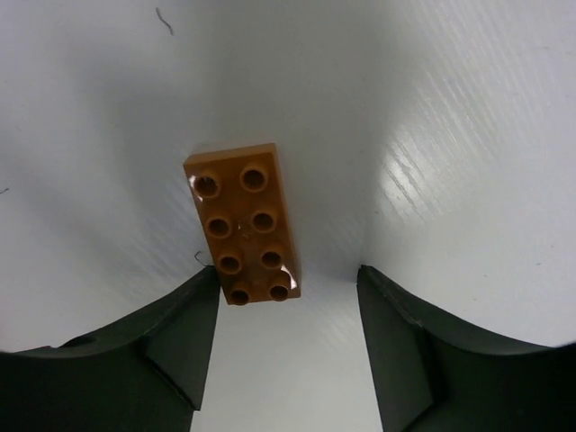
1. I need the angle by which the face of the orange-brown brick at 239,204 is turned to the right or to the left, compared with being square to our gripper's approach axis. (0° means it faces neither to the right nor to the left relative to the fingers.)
1 degree right.
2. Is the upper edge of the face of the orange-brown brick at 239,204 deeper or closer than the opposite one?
Closer.
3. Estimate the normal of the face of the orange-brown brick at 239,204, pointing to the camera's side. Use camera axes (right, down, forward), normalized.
[0.01, 0.47, -0.88]
